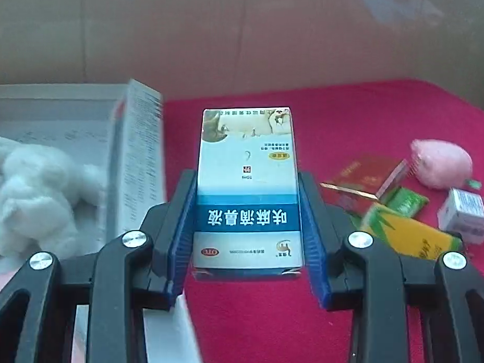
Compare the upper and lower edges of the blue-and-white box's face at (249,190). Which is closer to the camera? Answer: lower
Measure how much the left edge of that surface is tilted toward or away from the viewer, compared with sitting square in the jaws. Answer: 3 degrees away
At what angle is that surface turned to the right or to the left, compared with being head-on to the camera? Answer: 2 degrees left
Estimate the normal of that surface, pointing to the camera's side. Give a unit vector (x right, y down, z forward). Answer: [-0.06, -0.42, -0.91]
